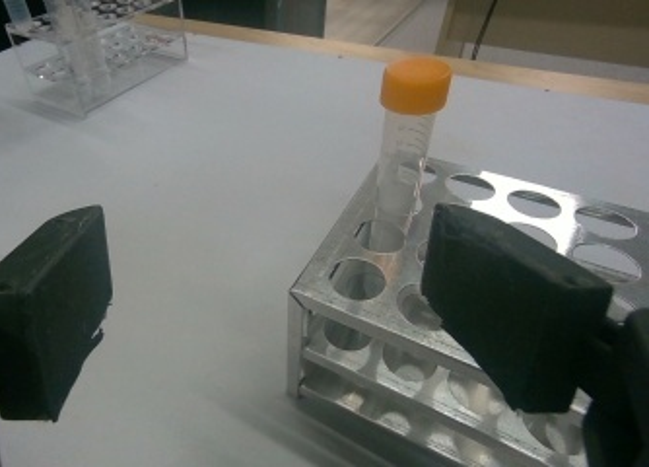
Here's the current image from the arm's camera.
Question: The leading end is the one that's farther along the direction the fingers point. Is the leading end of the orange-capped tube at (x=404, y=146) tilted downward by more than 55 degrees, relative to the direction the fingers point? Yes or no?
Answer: Yes

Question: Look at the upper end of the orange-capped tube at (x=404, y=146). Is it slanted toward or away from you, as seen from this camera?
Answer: Toward

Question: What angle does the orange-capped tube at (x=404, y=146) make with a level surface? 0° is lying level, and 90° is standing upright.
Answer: 86 degrees

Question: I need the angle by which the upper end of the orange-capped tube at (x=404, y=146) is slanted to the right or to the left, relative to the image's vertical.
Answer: Right by 10 degrees

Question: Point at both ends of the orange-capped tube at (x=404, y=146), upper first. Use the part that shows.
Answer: (x=420, y=56) and (x=389, y=228)

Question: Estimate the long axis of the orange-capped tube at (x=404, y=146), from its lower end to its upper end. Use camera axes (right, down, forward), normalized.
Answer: (0.03, -0.72, -0.69)

